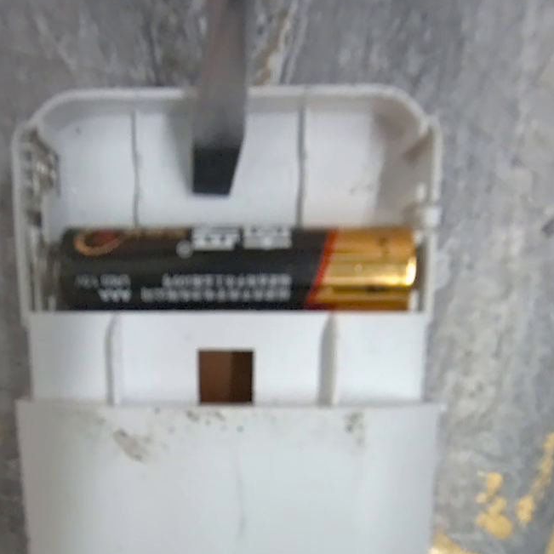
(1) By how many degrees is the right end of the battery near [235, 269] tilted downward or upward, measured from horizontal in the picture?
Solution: Downward by 1 degree
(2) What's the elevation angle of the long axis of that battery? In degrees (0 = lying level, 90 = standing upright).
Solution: 1 degree
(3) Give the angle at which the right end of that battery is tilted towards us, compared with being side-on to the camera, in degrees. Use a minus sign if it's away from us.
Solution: -1
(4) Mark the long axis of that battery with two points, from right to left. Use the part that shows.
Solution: [417, 274] and [55, 266]
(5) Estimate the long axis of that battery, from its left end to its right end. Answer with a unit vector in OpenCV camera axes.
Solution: (1.00, 0.03, 0.09)
